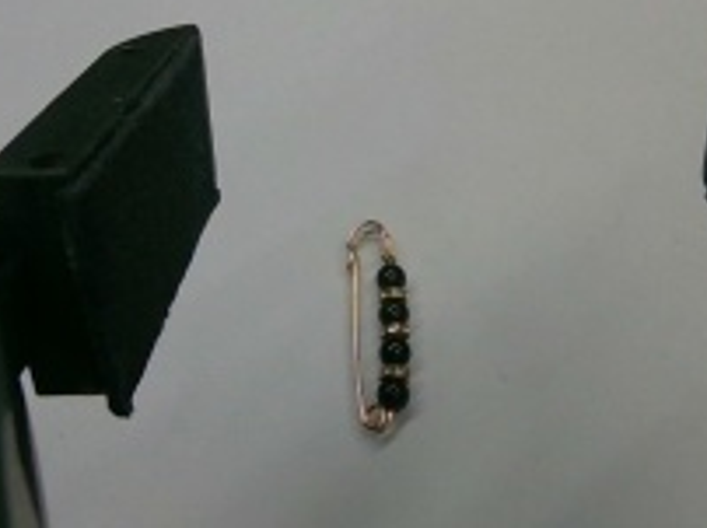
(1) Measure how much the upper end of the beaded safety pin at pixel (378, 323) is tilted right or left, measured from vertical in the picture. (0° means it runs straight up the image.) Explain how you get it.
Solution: Ends: upper (370, 221); lower (386, 431)
Result: 4° left
